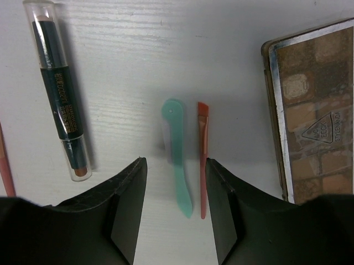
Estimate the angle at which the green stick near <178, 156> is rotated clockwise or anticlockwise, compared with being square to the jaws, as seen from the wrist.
6 deg anticlockwise
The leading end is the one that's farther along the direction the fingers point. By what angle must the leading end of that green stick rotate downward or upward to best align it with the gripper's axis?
Turn it 65 deg down
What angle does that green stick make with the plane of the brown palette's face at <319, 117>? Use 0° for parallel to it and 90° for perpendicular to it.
0 deg
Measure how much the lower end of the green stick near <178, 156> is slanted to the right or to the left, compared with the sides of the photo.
7 deg right
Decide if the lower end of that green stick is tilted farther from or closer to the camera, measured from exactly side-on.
Farther
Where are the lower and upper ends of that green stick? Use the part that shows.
<185, 218> and <170, 98>
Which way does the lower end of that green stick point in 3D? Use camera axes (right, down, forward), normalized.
[0.11, 0.91, 0.40]
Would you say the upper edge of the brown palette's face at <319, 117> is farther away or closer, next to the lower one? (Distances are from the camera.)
Closer
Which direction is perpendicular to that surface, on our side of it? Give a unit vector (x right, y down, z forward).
[-0.04, 0.41, -0.91]
